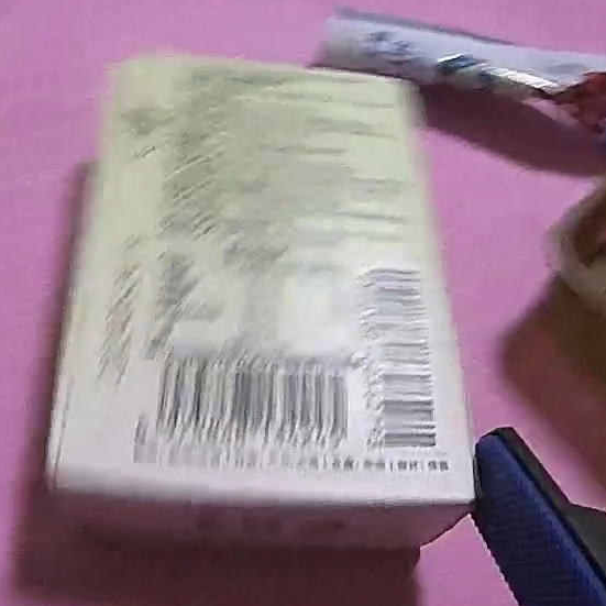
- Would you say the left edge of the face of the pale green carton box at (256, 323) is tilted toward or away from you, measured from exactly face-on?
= Toward
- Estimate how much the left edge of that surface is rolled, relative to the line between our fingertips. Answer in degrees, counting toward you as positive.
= 1
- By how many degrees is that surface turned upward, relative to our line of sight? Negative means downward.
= 33
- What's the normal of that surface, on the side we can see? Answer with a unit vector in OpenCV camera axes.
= (0.17, -0.56, -0.81)
